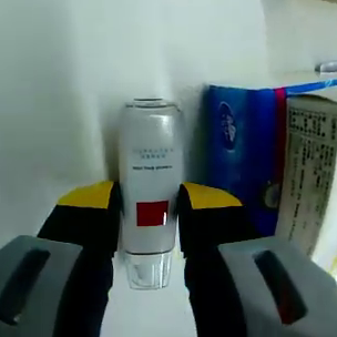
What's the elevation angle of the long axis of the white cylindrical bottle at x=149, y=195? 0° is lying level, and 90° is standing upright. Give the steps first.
Ends: upper x=152, y=99; lower x=145, y=289
Axis, lower to upper (right, down, forward): [0.04, -0.94, -0.34]
Up: [0.22, 0.38, -0.90]
Result: 3 deg
